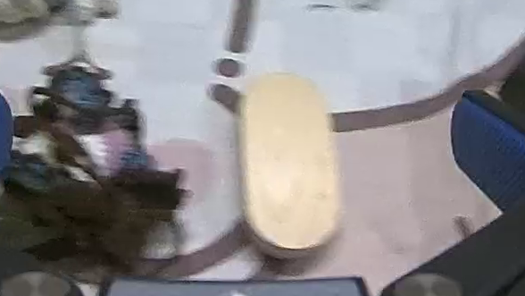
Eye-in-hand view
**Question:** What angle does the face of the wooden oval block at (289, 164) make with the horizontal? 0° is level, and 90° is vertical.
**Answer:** 2°

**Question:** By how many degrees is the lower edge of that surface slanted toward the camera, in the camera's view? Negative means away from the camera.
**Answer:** 21

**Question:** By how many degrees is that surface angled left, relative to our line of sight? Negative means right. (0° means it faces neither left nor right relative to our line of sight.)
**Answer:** -7

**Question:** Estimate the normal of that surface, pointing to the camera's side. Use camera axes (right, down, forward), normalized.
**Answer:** [0.08, -0.38, -0.92]

